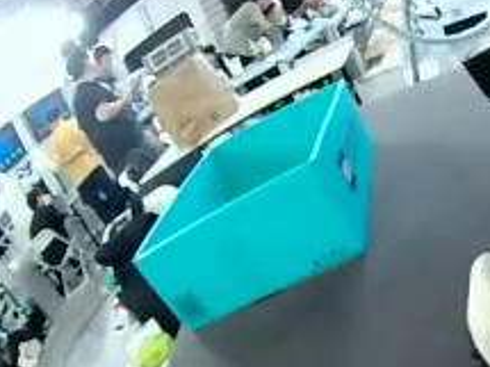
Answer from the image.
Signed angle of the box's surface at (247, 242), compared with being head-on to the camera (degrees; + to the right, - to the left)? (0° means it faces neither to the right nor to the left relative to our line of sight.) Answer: -14
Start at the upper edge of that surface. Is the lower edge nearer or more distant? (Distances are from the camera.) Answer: More distant.
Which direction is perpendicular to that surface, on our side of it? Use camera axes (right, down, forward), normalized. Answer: (-0.22, 0.46, -0.86)
